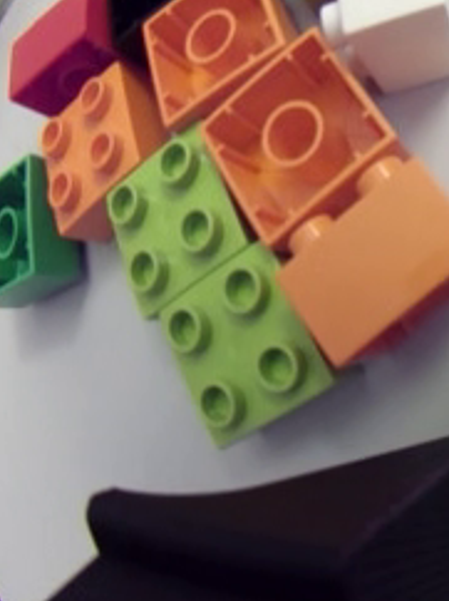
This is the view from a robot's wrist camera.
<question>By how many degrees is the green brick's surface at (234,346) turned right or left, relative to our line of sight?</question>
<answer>30 deg left</answer>
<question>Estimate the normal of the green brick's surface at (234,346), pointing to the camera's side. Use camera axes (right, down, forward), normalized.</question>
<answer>x=-0.52, y=-0.01, z=-0.85</answer>
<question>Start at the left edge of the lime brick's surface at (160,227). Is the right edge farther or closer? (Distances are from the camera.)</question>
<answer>Closer</answer>
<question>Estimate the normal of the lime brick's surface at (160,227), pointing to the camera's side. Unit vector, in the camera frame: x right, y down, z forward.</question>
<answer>x=-0.52, y=0.00, z=-0.85</answer>
